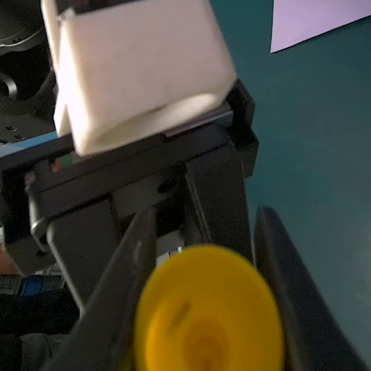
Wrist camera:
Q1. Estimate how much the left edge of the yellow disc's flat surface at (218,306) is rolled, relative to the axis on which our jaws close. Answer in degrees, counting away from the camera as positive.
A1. 3

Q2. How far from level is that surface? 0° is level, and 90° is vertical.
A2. 59°

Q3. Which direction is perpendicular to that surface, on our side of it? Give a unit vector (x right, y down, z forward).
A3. [-0.07, -0.01, -1.00]

